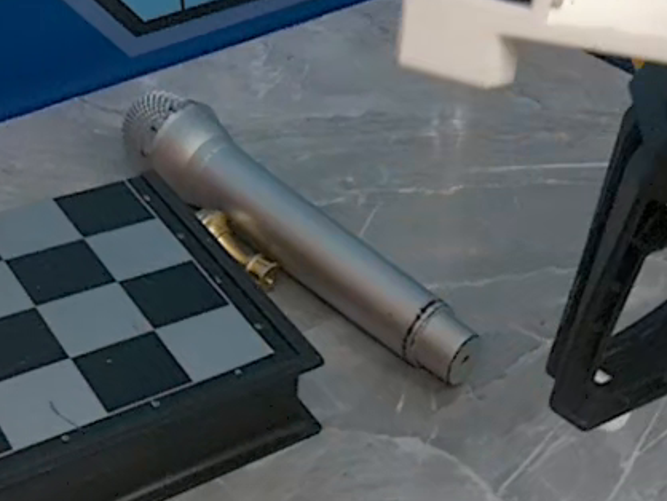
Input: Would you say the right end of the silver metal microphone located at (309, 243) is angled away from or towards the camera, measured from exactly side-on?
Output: Towards the camera.
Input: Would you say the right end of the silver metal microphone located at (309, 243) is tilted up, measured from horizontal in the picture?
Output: No.
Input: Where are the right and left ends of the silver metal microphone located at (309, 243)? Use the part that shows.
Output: (472, 371) and (132, 104)
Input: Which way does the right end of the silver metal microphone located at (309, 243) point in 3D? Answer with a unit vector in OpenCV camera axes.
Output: (0.69, 0.50, -0.53)
